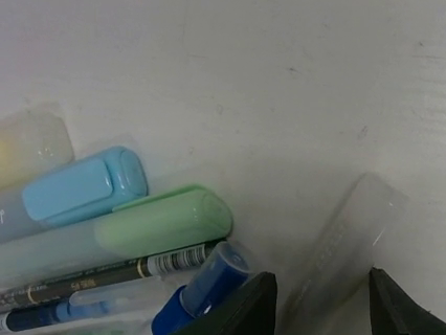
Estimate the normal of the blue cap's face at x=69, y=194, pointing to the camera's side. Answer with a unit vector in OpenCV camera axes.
[-0.47, -0.03, -0.88]

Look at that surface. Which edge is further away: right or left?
left

